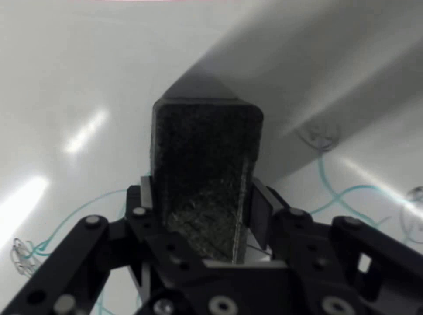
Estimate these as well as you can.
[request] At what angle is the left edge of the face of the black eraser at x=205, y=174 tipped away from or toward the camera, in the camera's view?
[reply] 13 deg toward
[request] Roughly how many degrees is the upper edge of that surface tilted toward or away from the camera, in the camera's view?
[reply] 18 deg toward
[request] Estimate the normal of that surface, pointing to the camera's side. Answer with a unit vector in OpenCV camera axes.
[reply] [0.24, 0.25, -0.94]
